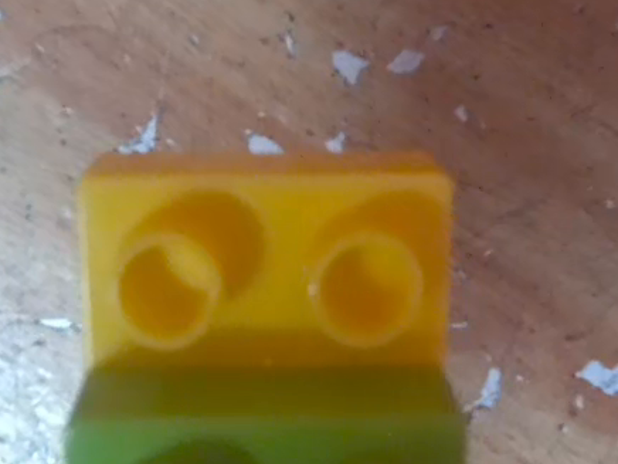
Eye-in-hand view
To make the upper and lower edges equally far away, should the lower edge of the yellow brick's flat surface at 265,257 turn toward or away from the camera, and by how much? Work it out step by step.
Normal (right, down, forward): x=0.06, y=0.20, z=-0.98
Result: Turn it 13 degrees toward the camera.
